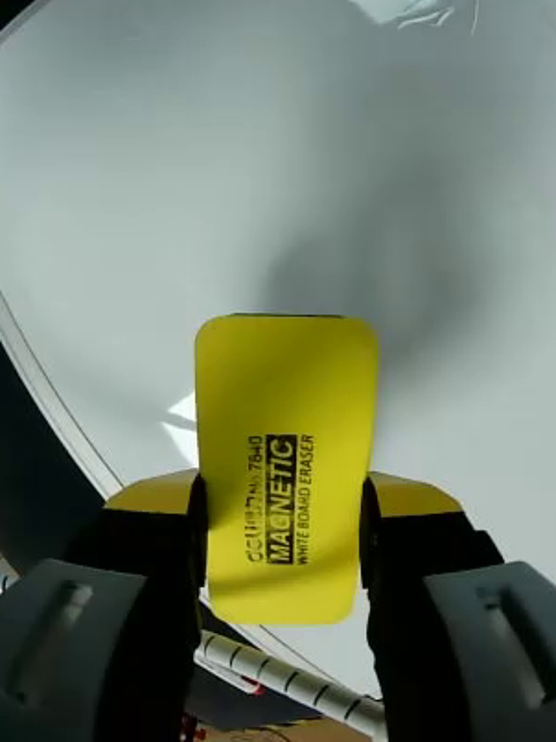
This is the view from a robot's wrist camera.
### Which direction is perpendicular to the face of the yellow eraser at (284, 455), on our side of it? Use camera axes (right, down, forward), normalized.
[-0.03, 0.13, -0.99]

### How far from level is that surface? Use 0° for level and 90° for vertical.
6°

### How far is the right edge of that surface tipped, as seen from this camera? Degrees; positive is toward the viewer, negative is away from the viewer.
1

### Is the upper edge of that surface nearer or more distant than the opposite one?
nearer

